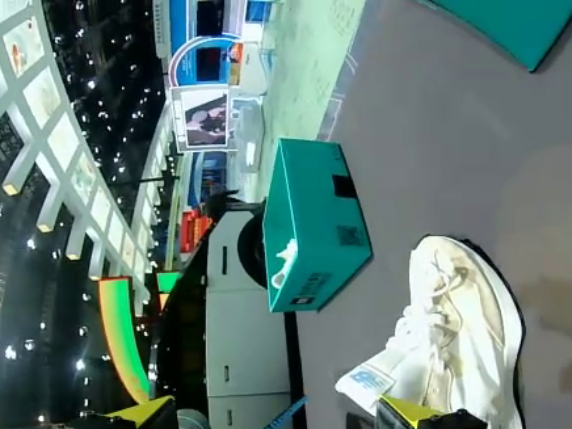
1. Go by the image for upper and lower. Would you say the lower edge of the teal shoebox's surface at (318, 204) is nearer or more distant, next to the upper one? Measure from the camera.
Nearer
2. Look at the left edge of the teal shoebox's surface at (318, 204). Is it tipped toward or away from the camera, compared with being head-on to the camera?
Toward
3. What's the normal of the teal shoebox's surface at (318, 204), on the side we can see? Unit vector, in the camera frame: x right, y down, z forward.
x=0.17, y=-0.57, z=-0.80
